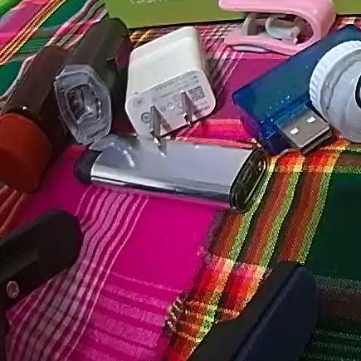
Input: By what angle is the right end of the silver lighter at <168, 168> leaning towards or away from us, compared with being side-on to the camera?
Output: 43° towards.
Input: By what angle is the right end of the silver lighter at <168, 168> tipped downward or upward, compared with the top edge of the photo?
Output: 8° down.
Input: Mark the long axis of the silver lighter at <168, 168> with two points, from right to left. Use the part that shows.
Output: <262, 180> and <77, 154>
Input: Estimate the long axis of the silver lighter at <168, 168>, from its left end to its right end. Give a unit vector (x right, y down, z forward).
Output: (0.76, 0.10, -0.65)
